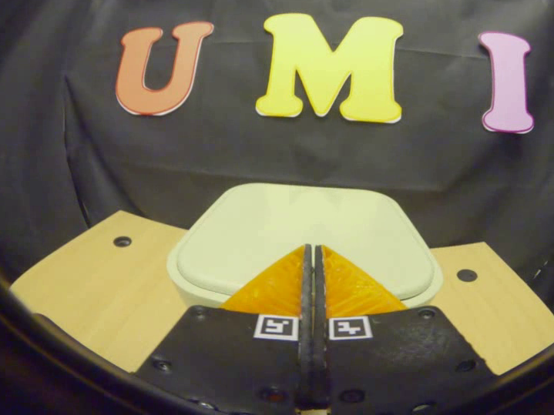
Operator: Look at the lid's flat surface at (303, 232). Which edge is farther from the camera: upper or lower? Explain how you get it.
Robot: Normal (right, down, forward): (0.00, -0.87, -0.49)
Result: the upper edge
